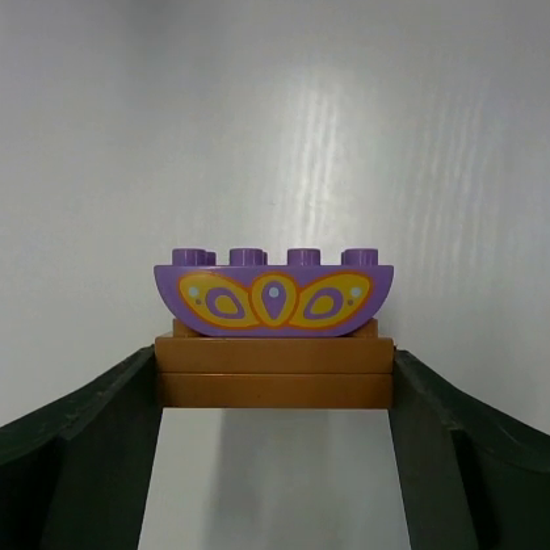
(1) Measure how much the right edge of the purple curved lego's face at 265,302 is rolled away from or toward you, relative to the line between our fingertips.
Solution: 0 degrees
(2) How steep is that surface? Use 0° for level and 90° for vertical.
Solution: 10 degrees
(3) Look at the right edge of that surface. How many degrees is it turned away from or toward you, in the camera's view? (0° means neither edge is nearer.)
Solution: toward me by 4 degrees
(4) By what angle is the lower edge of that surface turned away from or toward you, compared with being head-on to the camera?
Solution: away from me by 7 degrees
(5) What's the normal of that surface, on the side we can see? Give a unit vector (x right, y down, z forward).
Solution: (-0.04, 0.06, -1.00)
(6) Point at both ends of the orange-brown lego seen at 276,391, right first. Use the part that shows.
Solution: 392,390 and 157,392
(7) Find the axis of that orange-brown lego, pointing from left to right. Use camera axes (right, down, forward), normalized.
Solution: (1.00, -0.01, -0.04)
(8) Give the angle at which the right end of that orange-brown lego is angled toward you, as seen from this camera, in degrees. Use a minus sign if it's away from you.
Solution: 2
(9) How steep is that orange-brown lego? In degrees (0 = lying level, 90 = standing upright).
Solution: 7 degrees
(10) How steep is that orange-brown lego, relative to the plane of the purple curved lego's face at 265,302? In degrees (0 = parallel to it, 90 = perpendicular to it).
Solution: 0 degrees
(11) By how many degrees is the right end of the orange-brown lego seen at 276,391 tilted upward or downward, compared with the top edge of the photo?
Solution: 0 degrees
